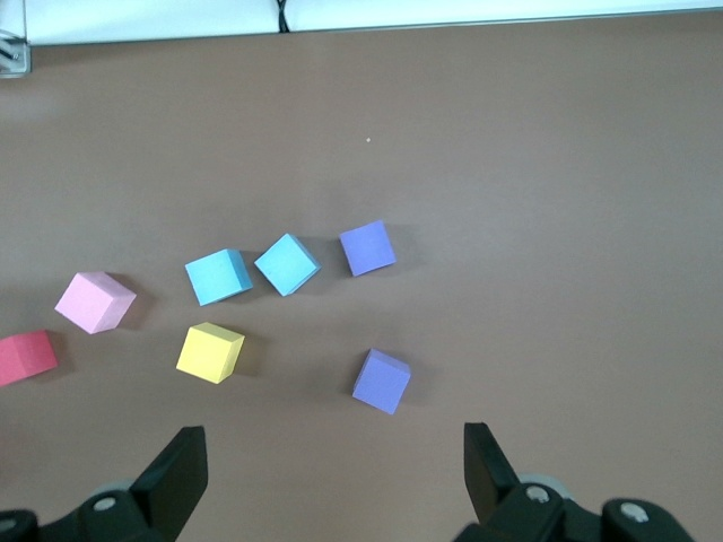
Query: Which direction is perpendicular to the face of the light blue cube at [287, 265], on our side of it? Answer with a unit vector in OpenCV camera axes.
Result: [-0.10, 0.04, -0.99]
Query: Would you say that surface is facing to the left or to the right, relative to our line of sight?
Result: left
